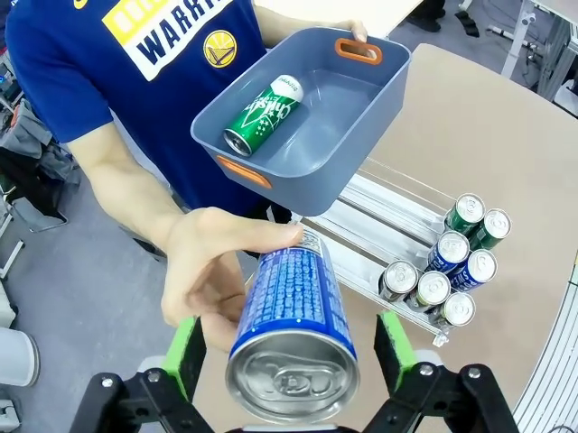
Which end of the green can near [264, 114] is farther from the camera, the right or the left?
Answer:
the right end
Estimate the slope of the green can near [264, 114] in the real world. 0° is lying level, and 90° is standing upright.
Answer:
2 degrees
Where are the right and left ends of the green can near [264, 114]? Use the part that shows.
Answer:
[298, 81] and [231, 148]
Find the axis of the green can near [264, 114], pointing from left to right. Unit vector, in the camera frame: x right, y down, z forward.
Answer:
x=0.61, y=-0.75, z=0.24
